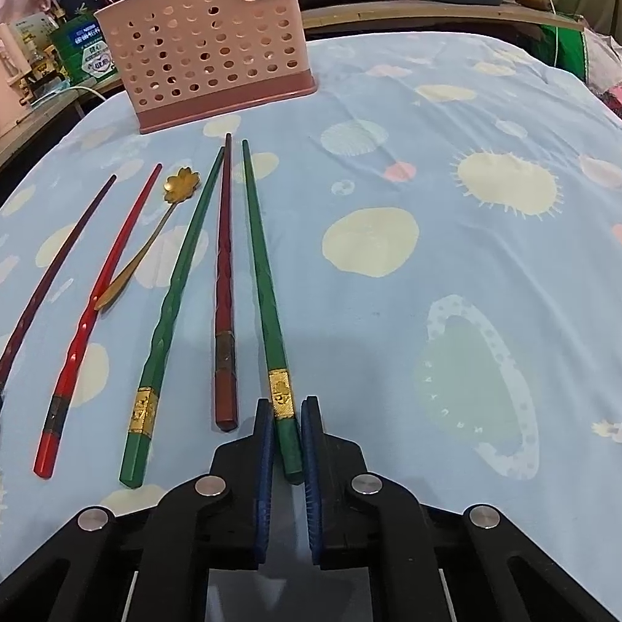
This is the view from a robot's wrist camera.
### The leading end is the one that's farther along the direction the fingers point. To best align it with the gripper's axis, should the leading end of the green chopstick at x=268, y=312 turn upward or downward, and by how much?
Turn it 35 degrees down

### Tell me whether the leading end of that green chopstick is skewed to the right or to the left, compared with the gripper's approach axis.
Left

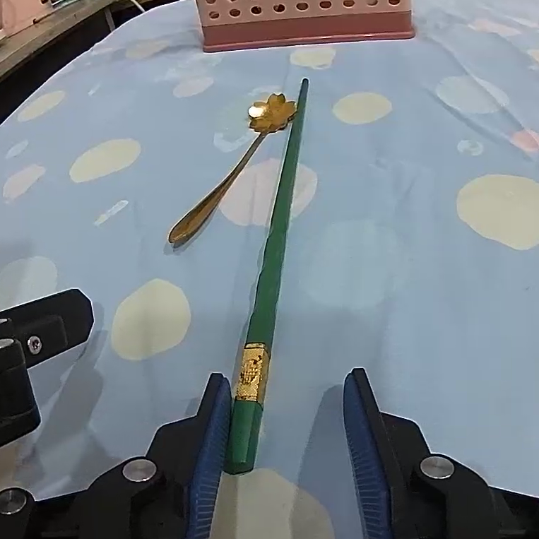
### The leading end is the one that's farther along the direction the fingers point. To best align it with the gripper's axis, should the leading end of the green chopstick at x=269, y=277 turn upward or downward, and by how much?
Turn it 34 degrees down

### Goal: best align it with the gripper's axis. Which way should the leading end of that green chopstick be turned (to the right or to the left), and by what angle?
Turn it 7 degrees left

